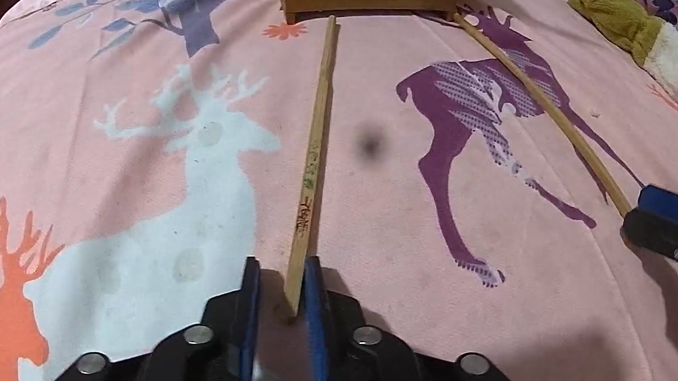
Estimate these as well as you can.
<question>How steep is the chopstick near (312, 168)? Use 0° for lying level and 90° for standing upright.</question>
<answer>1°.</answer>
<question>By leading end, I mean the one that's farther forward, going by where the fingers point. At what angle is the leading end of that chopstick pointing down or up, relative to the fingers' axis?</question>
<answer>39° up.</answer>
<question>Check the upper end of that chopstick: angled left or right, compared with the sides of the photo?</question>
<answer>Right.</answer>
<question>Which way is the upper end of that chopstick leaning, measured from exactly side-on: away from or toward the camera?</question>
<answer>Away.</answer>
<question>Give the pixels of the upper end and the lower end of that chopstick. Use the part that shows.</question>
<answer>(333, 15) and (287, 321)</answer>
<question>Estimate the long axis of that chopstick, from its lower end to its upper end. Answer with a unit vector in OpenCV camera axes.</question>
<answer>[0.08, -0.82, 0.57]</answer>
